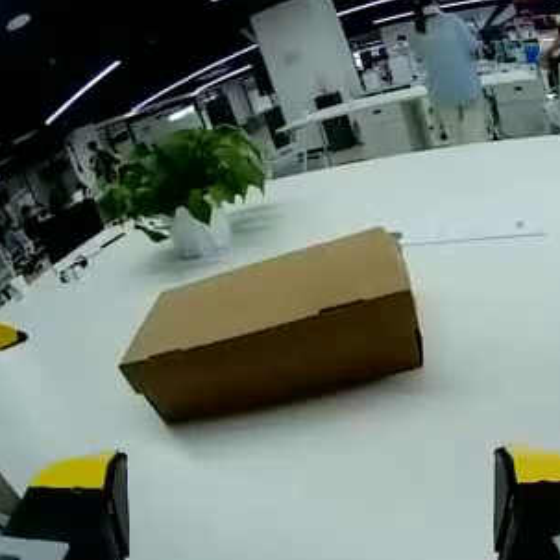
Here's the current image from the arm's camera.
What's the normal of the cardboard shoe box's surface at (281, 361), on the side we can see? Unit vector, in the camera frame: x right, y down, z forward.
[-0.05, 0.49, -0.87]
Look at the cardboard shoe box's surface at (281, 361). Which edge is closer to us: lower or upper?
the upper edge
